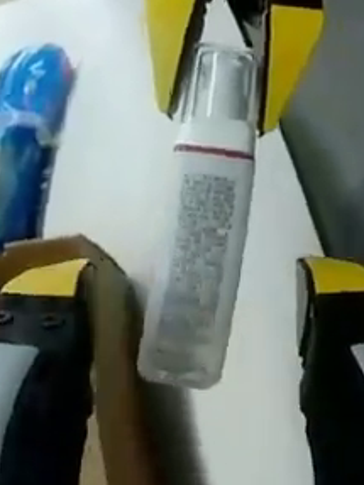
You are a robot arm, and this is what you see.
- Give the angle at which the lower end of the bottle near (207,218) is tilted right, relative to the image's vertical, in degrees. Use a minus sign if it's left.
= -8
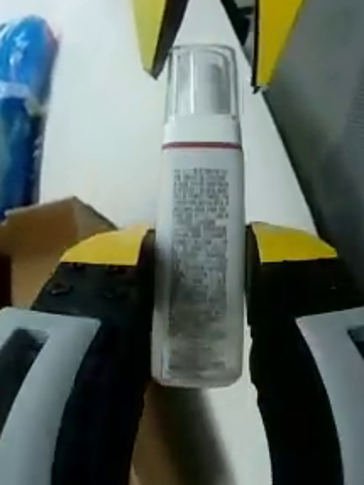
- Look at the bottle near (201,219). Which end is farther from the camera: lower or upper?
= upper
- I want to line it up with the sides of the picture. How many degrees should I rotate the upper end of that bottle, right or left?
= turn it left by 4 deg
